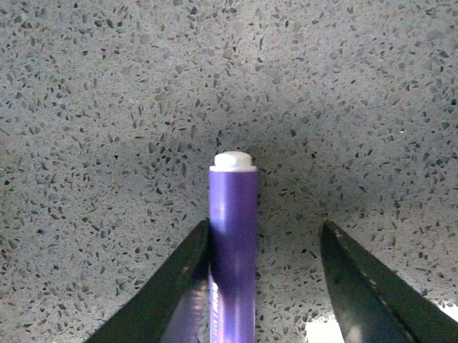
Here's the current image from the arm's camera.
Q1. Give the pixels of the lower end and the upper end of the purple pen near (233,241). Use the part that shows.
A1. (232,342) and (235,151)

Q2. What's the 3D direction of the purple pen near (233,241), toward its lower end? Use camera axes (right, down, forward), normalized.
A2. (-0.01, 1.00, 0.07)

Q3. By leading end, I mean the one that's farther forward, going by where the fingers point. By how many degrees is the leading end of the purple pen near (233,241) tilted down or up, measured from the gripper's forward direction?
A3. up by 64 degrees

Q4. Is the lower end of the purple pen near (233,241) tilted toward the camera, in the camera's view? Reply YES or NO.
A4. NO

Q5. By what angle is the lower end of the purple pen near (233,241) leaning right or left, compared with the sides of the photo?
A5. left by 1 degree

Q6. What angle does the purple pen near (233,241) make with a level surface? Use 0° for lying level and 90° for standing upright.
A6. 2 degrees

